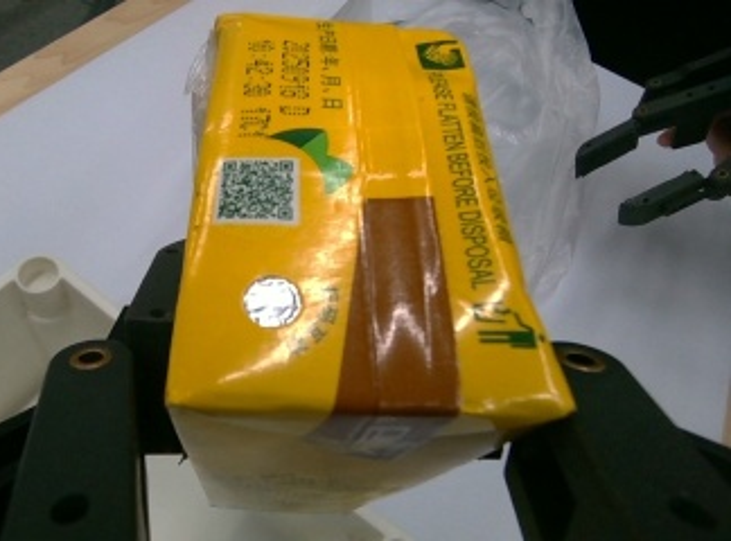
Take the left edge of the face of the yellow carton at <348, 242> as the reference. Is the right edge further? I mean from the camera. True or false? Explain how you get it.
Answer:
Normal (right, down, forward): [0.23, -0.46, -0.86]
Result: true
